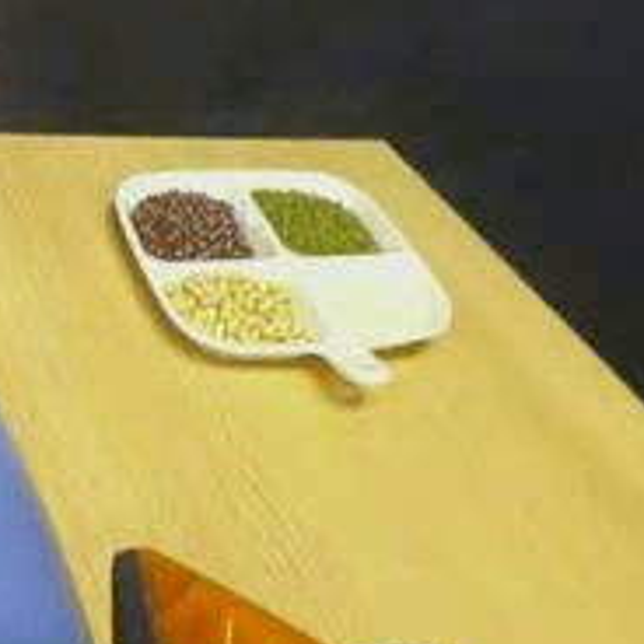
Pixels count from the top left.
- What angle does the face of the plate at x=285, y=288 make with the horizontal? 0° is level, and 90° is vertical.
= 3 degrees
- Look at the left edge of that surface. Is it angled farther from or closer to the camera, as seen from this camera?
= Closer
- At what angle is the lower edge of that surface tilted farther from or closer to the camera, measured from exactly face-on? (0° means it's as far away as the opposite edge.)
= Closer by 54 degrees
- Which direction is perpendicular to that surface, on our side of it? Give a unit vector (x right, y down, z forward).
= [0.25, -0.76, -0.59]
